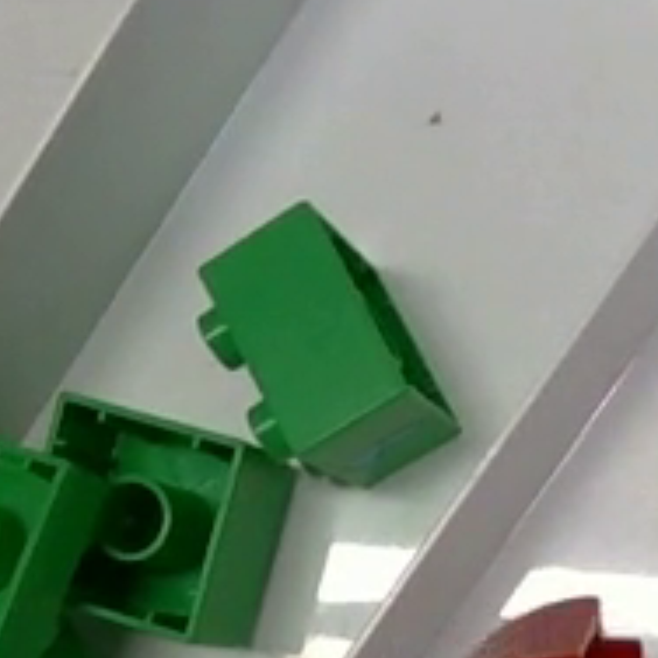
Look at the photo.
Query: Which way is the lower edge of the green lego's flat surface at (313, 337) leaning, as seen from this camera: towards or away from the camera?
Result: Towards the camera.
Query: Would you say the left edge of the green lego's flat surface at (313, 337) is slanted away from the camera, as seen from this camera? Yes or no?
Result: Yes.
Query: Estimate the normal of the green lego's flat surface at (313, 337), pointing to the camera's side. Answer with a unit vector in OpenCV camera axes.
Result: x=-0.31, y=-0.25, z=-0.92
